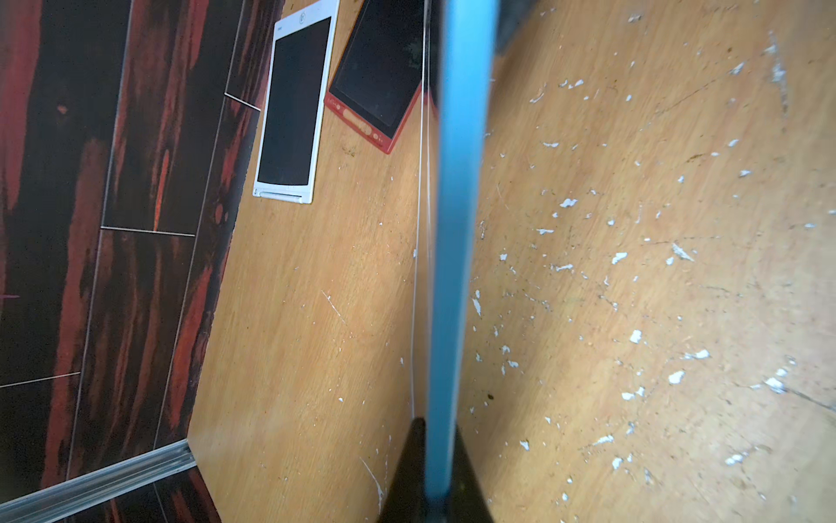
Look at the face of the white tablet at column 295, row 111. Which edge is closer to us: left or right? The right edge.
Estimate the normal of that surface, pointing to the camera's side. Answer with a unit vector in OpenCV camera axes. (-0.58, -0.04, -0.81)
